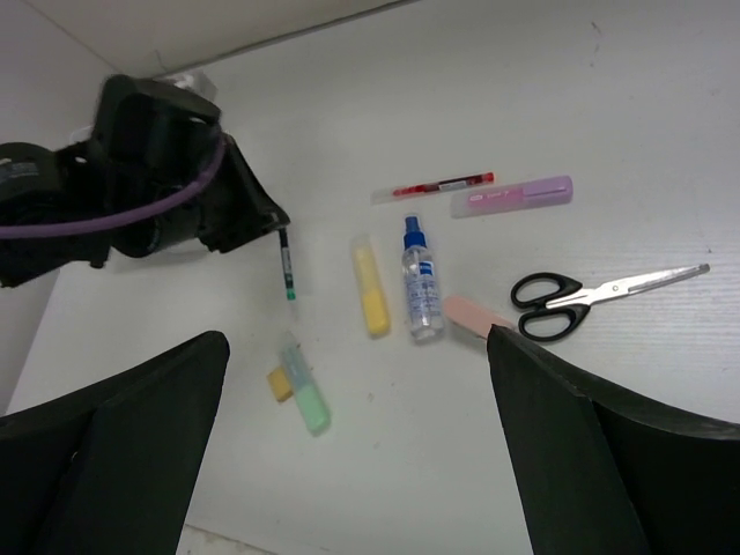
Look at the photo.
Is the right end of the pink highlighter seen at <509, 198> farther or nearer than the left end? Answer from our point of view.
Nearer.
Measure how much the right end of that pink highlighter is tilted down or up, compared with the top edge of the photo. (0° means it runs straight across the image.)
8 degrees up.
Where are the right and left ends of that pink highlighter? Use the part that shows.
<572, 189> and <450, 206>
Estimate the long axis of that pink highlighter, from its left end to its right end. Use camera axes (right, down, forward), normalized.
[0.88, -0.07, -0.47]
